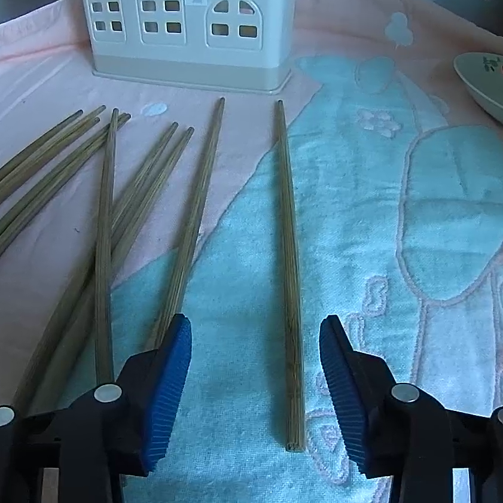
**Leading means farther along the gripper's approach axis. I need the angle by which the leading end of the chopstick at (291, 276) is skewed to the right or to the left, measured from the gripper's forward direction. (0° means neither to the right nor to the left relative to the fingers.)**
Right by 2 degrees

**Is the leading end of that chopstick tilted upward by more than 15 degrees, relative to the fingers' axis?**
Yes

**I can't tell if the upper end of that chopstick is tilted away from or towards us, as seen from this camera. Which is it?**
Away

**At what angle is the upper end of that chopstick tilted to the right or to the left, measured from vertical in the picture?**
Left by 3 degrees

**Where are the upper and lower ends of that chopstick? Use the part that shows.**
(279, 100) and (296, 451)

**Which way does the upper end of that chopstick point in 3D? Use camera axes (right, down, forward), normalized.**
(0.03, -0.78, 0.62)

